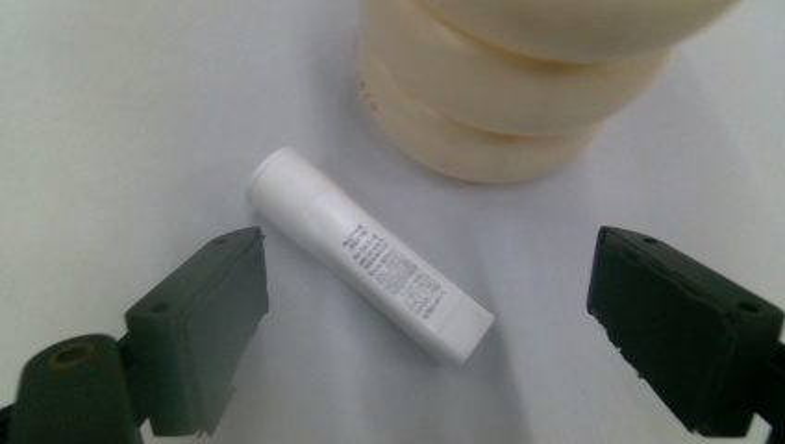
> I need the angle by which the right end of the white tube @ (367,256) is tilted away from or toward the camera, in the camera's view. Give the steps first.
Ends: right (475,348); left (260,165)
Axis, left to right (right, down, forward): x=0.76, y=0.63, z=-0.13
Result: 8 degrees toward
